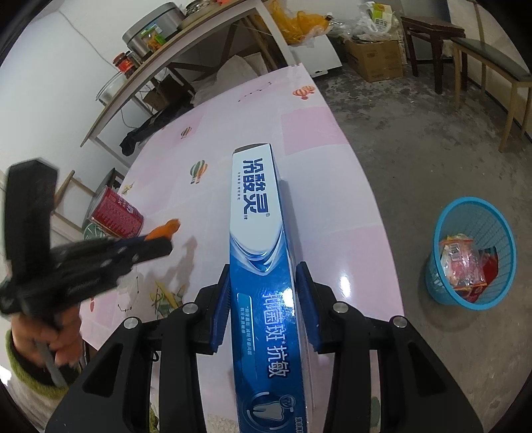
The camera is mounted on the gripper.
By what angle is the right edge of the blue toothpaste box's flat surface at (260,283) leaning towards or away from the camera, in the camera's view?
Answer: towards by 15°
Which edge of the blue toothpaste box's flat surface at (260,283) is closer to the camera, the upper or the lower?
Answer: lower
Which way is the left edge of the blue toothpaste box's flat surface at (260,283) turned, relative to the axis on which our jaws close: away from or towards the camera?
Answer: away
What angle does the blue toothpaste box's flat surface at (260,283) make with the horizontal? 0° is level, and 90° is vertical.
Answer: 13°
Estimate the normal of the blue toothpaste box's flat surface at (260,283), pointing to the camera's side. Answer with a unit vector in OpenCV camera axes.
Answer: (-0.23, -0.56, -0.80)
